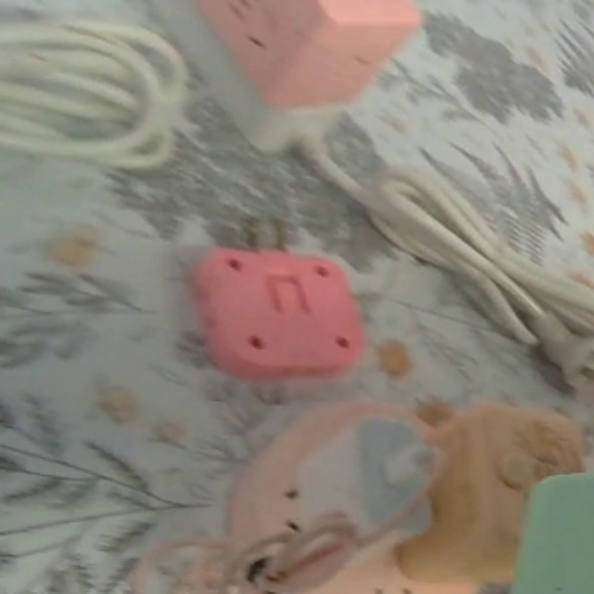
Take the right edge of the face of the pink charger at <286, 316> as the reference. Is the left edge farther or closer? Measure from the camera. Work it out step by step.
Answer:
Normal (right, down, forward): [0.45, -0.48, -0.75]
Result: closer
